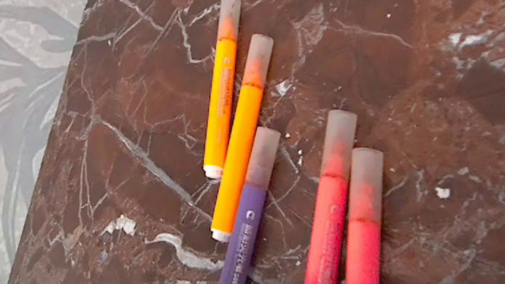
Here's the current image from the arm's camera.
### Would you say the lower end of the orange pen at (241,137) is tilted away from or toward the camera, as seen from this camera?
toward the camera

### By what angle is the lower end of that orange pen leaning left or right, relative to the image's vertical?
left by 12°

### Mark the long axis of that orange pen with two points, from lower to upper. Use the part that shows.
(220,240) and (263,35)

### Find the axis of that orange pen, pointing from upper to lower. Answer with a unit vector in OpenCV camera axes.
[-0.21, 0.95, -0.21]

